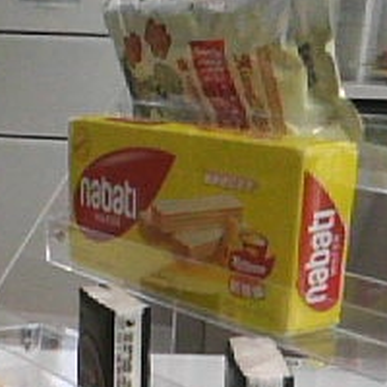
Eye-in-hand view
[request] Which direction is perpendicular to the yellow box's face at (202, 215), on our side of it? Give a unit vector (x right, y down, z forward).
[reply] x=-0.74, y=0.09, z=-0.66
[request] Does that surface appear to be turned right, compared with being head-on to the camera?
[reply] no
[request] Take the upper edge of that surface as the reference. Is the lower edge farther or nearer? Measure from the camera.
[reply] farther
